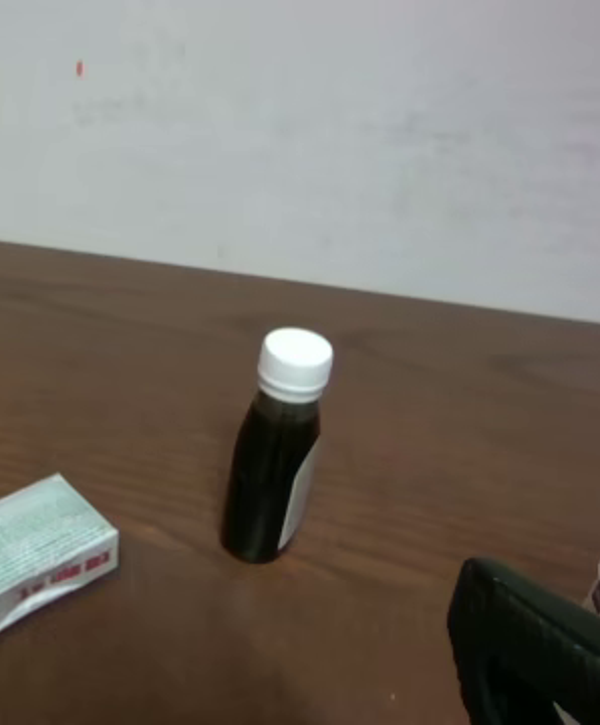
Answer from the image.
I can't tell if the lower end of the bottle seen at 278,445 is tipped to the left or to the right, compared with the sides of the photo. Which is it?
left
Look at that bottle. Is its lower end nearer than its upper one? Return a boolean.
false
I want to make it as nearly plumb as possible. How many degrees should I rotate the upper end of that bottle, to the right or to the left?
0°
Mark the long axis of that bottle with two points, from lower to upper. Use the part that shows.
253,563 and 302,329
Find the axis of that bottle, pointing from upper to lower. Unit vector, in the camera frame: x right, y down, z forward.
(-0.18, 0.88, 0.44)
